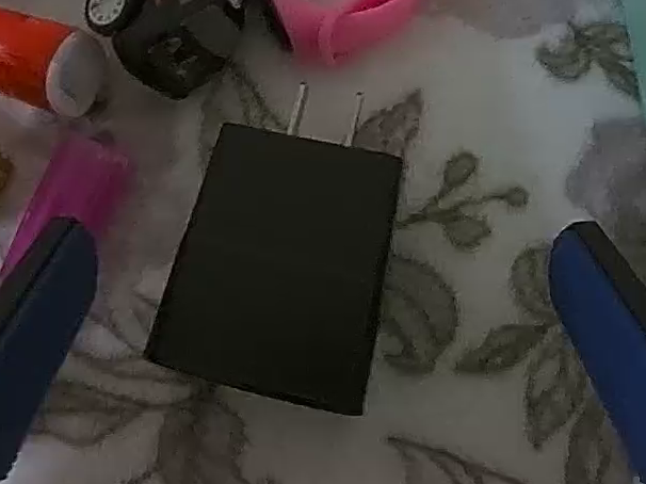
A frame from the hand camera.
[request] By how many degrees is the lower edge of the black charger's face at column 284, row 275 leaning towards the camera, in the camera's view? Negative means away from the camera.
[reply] 8
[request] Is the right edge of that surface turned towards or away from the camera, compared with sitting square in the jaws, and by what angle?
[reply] Towards the camera by 5°
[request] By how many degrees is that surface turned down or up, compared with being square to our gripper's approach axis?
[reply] Up by 43°
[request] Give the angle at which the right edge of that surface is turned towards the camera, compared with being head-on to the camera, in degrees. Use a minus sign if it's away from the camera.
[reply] 7
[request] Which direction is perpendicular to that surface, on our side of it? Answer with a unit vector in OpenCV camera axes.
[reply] (-0.07, -0.19, -0.98)
